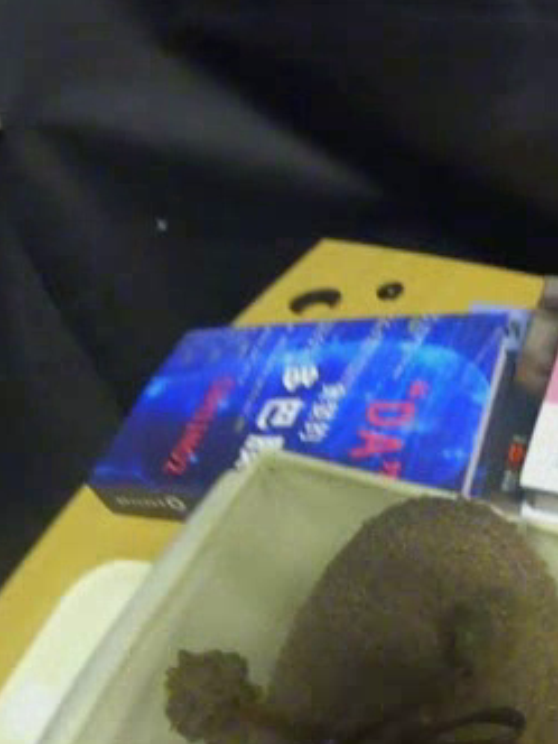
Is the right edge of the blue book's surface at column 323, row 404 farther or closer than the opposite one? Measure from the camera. closer
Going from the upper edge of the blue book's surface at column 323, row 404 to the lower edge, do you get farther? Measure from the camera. no
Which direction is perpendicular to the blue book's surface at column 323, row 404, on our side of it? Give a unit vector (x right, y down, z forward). [-0.37, -0.76, -0.53]
